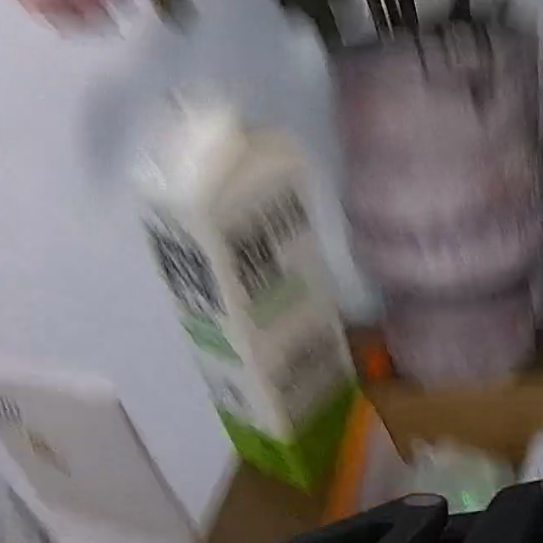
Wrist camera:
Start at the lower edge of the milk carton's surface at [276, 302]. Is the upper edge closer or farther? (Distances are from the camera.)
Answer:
closer
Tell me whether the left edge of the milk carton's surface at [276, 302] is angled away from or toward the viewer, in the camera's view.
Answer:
toward the viewer
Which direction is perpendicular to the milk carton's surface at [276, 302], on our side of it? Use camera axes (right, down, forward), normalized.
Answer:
(0.64, 0.19, -0.74)
